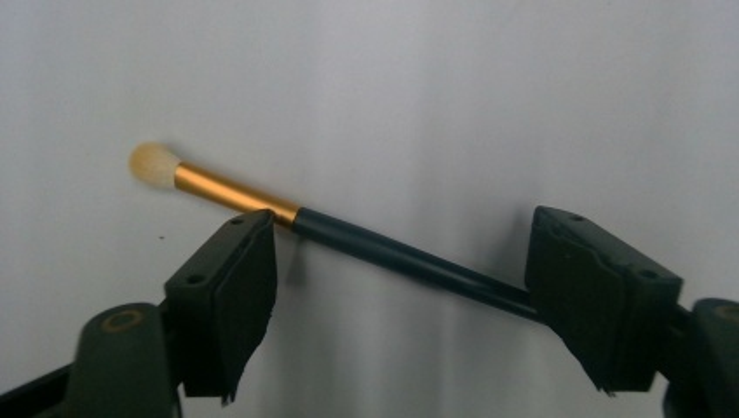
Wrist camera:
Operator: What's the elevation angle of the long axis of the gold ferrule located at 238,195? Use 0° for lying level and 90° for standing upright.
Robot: 0°.
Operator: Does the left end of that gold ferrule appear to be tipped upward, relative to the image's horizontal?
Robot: Yes.
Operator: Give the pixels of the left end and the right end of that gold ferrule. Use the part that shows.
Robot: 173,175 and 296,213
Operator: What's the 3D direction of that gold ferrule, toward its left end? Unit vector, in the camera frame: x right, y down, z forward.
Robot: (-0.96, -0.29, 0.02)
